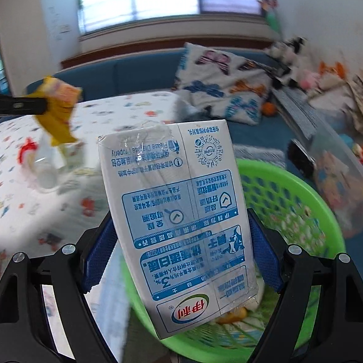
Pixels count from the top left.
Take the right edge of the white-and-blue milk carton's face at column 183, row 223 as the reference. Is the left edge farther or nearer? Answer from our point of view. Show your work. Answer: Normal (right, down, forward): x=0.36, y=-0.07, z=-0.93
Result: Nearer.
